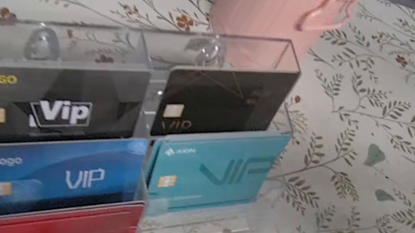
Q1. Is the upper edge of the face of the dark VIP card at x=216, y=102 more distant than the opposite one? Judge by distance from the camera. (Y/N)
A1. N

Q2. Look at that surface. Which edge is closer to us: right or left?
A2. left

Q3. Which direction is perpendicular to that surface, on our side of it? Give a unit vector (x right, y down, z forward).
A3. (0.39, 0.68, -0.63)

